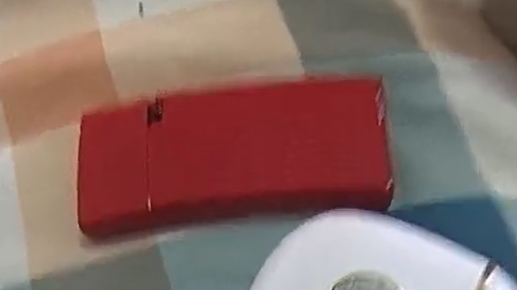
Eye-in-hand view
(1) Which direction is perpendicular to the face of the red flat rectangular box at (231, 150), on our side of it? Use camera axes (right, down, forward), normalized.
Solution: x=-0.11, y=-0.55, z=-0.83
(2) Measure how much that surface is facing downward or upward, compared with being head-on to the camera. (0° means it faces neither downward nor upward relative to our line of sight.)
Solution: up by 33 degrees
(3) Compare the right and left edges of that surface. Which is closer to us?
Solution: right
